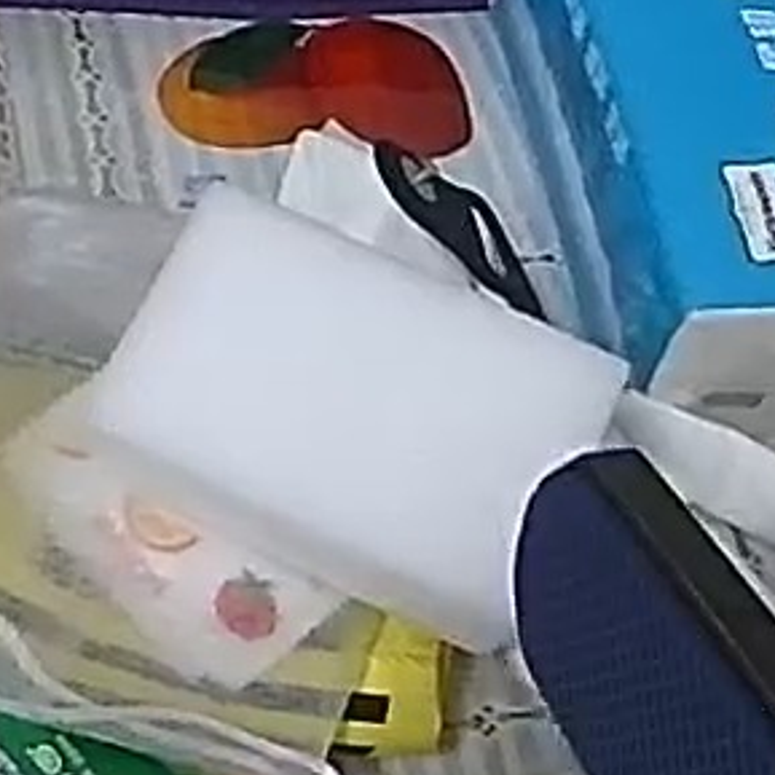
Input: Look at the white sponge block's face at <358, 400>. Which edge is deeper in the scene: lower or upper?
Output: upper
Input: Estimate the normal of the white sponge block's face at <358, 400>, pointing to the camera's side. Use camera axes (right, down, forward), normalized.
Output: x=0.13, y=-0.30, z=-0.95
